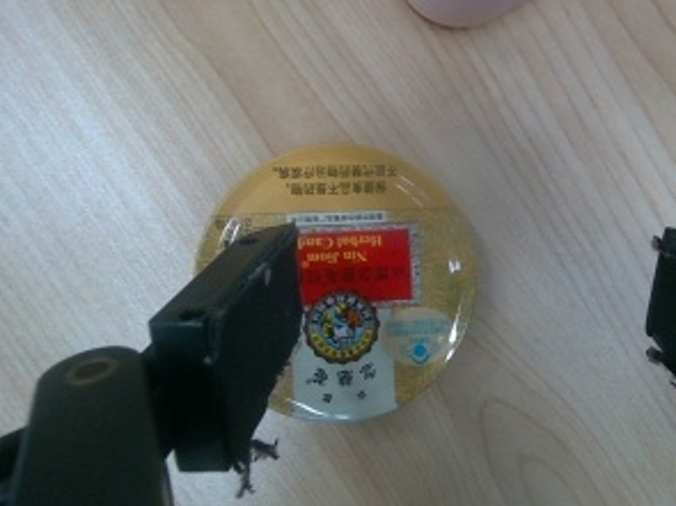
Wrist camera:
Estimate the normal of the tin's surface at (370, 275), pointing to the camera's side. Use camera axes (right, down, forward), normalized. [-0.02, -0.05, -1.00]
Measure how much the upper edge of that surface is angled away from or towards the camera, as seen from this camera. 0 degrees
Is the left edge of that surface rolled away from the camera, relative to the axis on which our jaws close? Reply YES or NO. NO
